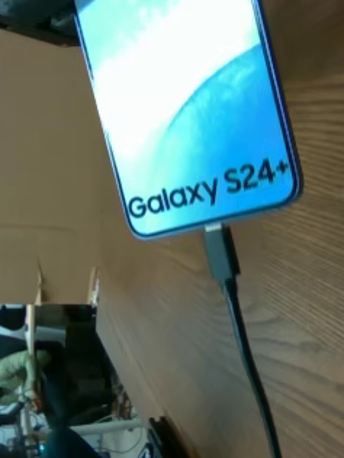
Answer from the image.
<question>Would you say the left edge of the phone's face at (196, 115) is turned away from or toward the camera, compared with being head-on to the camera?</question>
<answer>Away from the camera</answer>
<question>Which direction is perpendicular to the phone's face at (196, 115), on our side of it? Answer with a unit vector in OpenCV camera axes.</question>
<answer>[-0.46, 0.13, -0.88]</answer>
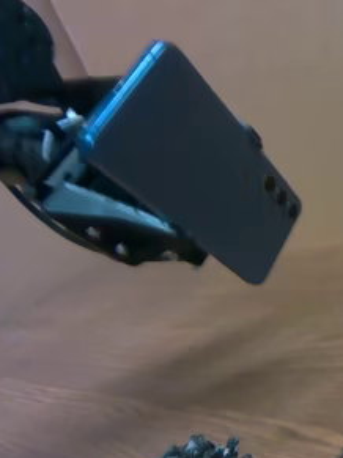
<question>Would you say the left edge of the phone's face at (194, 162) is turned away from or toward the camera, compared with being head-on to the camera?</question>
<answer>Toward the camera</answer>
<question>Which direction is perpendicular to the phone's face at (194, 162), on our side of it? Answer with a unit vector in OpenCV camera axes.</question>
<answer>[0.65, 0.17, -0.74]</answer>
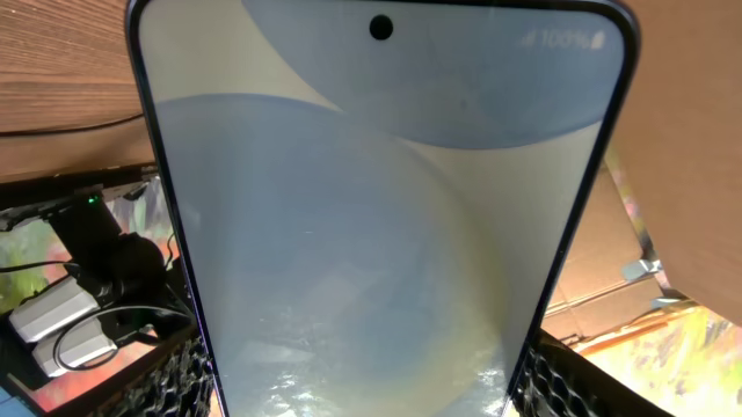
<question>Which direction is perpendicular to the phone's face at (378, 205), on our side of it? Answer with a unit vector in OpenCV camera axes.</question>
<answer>[-0.01, 0.47, -0.88]</answer>
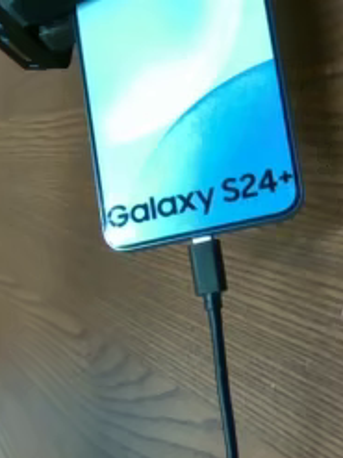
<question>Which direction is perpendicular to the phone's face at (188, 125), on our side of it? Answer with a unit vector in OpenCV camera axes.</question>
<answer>[-0.24, -0.16, -0.96]</answer>
